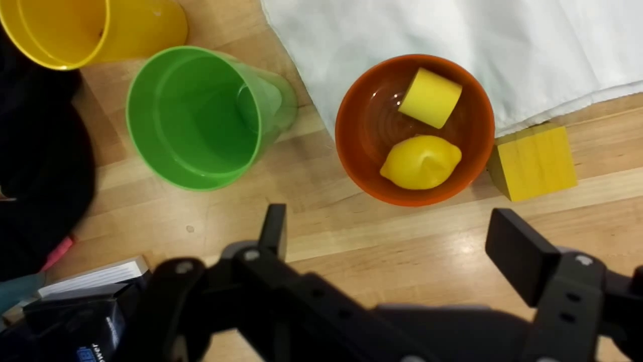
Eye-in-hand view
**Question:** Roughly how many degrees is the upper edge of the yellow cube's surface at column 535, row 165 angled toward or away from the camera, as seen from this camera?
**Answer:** 15 deg toward

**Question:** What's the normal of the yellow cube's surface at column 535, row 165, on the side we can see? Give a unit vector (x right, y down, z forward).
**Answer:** [-0.23, 0.28, -0.93]

